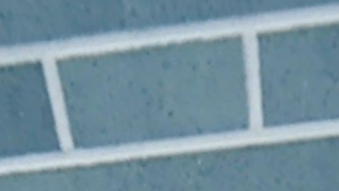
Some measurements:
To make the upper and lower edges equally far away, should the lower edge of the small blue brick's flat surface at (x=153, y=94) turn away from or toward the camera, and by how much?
turn it toward the camera by 14°
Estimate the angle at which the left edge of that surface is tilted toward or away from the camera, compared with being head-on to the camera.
away from the camera by 6°
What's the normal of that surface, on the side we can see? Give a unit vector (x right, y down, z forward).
[-0.09, 0.24, -0.97]
